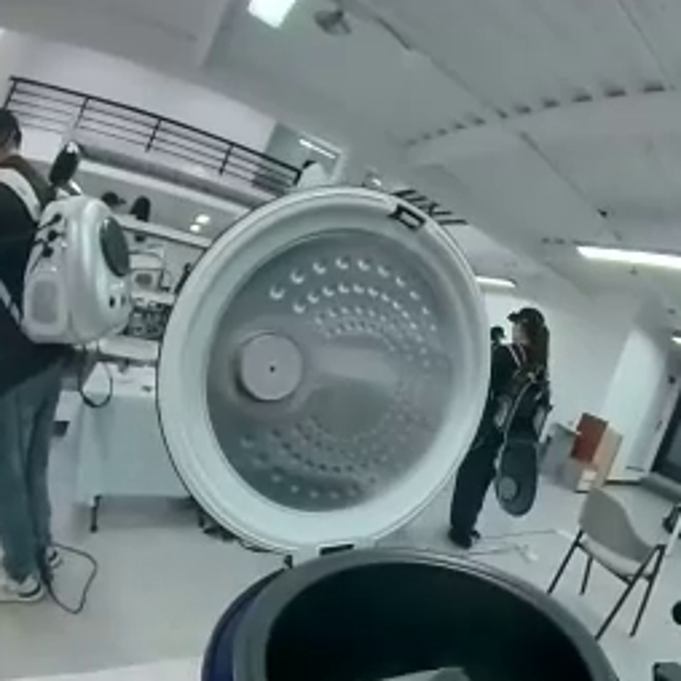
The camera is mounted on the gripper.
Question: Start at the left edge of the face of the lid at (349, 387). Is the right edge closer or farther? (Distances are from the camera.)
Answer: Farther.

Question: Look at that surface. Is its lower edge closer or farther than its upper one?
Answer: Farther.

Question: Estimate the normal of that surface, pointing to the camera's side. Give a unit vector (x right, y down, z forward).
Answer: x=0.48, y=0.14, z=-0.87

